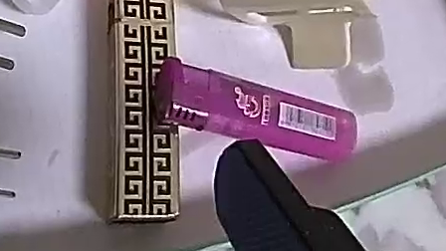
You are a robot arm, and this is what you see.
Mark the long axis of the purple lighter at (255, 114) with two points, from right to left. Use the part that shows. (356, 141) and (154, 84)
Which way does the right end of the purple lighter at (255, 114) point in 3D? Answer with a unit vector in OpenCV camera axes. (0.83, 0.23, 0.50)
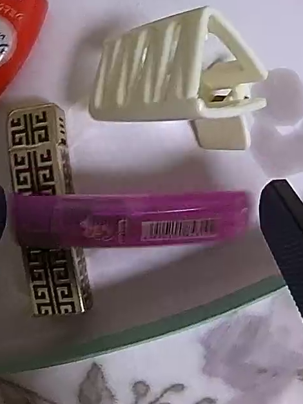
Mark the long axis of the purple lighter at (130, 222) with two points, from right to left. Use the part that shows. (249, 213) and (11, 223)
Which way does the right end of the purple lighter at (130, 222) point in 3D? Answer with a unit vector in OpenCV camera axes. (1.00, -0.06, -0.06)
